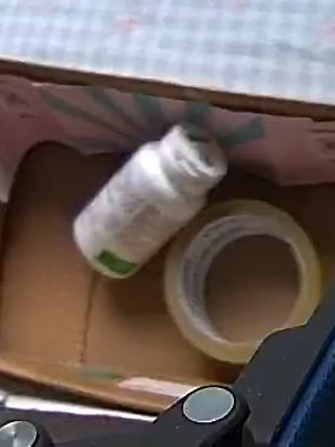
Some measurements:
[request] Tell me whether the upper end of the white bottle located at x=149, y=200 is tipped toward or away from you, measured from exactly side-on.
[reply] toward me
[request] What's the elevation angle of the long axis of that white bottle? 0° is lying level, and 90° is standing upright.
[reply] 23°
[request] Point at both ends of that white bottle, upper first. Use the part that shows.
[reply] x=211, y=139 and x=89, y=264
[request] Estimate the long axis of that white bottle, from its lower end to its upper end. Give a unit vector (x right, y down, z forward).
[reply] [0.64, -0.59, -0.50]
